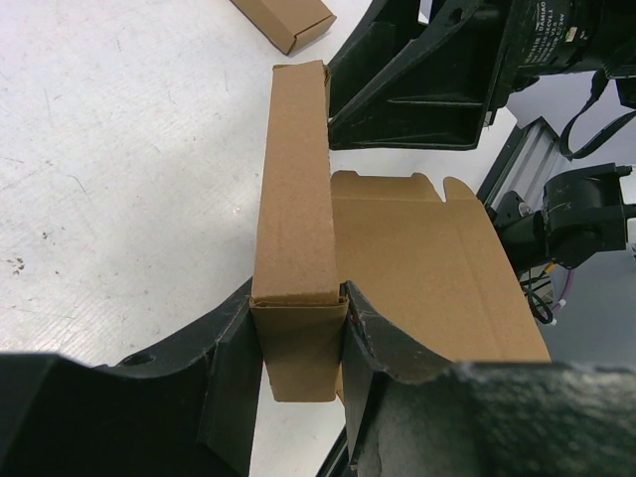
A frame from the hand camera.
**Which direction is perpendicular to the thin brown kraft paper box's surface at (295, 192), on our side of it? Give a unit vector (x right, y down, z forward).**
x=-0.14, y=-0.62, z=-0.78

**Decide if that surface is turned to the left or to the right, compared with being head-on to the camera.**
to the left

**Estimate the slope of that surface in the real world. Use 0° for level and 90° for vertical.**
39°

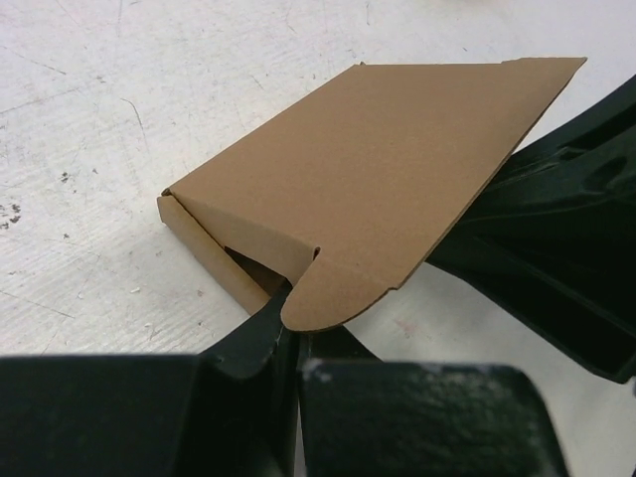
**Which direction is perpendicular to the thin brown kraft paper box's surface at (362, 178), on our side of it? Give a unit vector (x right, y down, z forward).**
x=-0.29, y=-0.74, z=-0.60

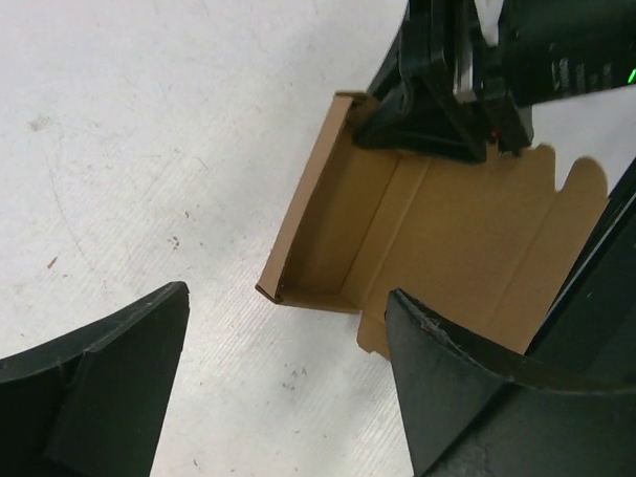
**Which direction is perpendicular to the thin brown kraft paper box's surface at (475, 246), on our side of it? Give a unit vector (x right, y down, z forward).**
x=-0.65, y=-0.14, z=-0.75

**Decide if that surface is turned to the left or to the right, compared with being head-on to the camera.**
to the left

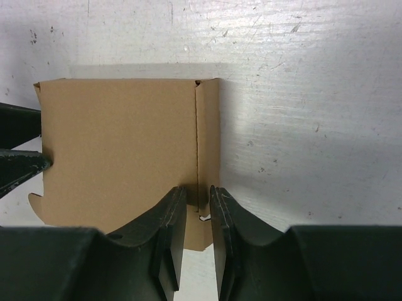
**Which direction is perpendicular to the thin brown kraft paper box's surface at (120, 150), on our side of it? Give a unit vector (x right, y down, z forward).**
x=-0.33, y=0.22, z=-0.92

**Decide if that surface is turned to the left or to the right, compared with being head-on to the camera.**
to the left

